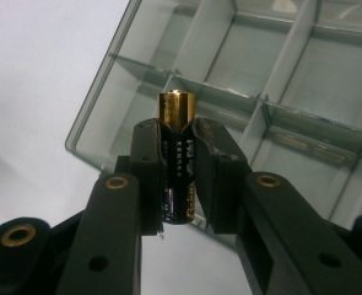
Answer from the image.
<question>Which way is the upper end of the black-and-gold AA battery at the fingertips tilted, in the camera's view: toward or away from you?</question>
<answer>Toward me.</answer>
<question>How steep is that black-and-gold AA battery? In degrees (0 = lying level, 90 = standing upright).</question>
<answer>20°.</answer>
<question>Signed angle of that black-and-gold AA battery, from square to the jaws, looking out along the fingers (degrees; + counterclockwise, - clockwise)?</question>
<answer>4</answer>
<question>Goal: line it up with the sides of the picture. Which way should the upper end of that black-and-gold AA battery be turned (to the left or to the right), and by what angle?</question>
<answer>Turn it to the right by 3°.</answer>
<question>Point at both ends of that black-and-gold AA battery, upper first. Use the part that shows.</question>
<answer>(176, 90) and (182, 223)</answer>
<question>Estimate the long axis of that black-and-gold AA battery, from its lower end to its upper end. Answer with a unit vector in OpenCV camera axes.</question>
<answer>[-0.04, -0.99, -0.14]</answer>
